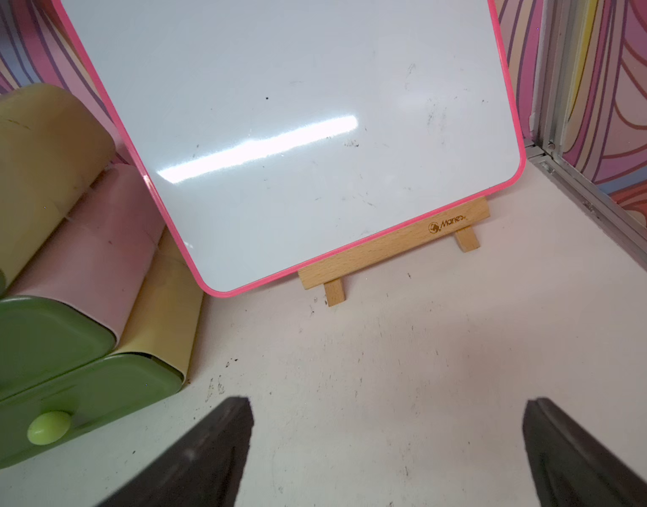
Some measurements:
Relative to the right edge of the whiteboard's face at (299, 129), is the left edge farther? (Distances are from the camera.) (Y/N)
Y
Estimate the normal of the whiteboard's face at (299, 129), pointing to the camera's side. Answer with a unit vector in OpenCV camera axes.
(-0.11, 0.22, -0.97)
